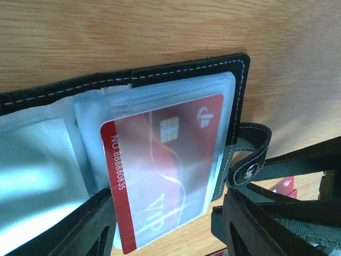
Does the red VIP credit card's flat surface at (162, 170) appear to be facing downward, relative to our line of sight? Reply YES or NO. YES
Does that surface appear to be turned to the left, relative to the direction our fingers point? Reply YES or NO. NO
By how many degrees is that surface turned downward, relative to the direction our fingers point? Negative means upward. 7
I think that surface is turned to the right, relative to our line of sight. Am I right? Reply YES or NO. YES
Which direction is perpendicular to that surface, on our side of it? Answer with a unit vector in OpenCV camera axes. [0.48, 0.49, -0.73]
